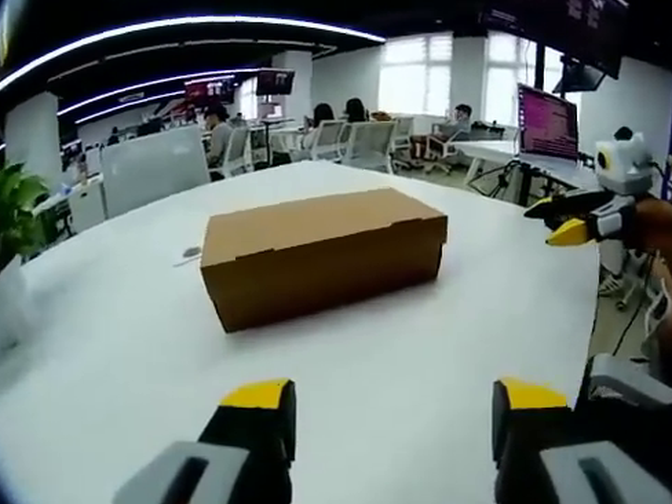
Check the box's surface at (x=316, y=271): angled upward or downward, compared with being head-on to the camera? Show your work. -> Normal (right, down, forward): (0.33, 0.46, -0.82)
Result: Down
